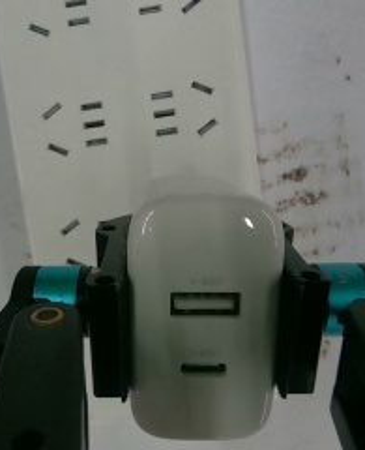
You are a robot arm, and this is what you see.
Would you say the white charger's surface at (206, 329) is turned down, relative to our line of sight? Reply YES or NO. YES
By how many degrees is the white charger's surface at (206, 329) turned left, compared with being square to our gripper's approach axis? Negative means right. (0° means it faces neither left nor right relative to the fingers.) 2
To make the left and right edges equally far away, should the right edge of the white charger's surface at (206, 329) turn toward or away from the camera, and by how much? turn it toward the camera by 6°
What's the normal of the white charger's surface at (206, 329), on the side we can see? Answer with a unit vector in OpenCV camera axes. x=0.05, y=0.22, z=-0.97
